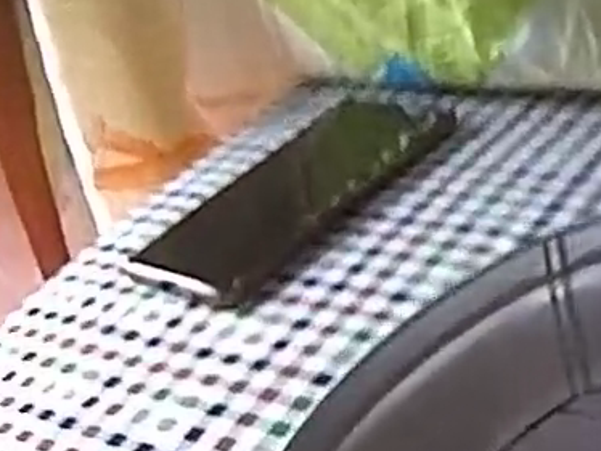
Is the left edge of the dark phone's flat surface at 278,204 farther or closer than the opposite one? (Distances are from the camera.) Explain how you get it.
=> Normal (right, down, forward): [-0.25, -0.85, -0.46]
Result: Farther.
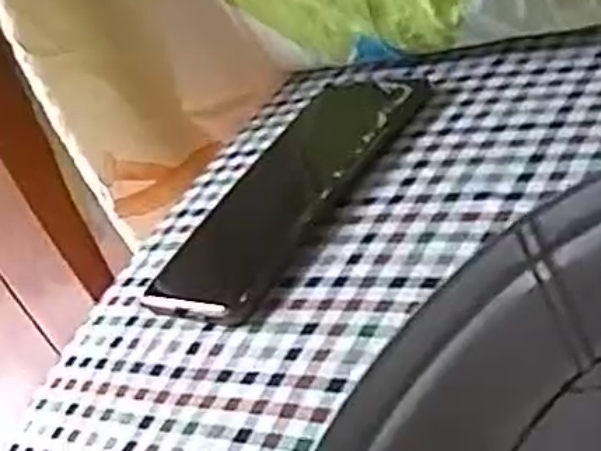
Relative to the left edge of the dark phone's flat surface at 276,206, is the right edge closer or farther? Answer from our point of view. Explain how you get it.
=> Normal (right, down, forward): [-0.45, -0.75, -0.48]
Result: Closer.
